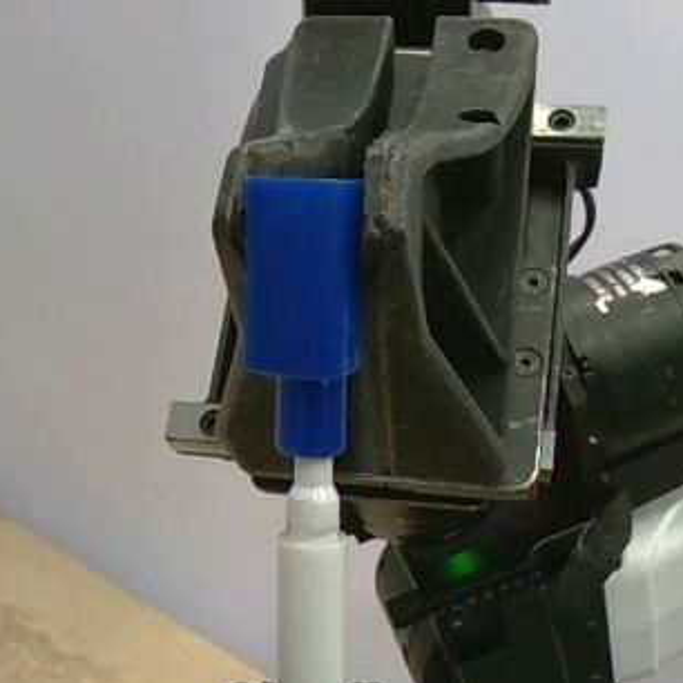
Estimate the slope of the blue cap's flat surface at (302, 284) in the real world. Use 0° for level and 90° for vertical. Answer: 89 deg
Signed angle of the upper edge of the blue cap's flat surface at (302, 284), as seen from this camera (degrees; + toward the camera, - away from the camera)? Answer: 6
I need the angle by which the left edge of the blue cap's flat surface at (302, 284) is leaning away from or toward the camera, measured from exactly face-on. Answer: 8 deg away from the camera
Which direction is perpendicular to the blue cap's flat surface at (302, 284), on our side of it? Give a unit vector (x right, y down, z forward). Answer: [-0.10, 0.15, -0.98]
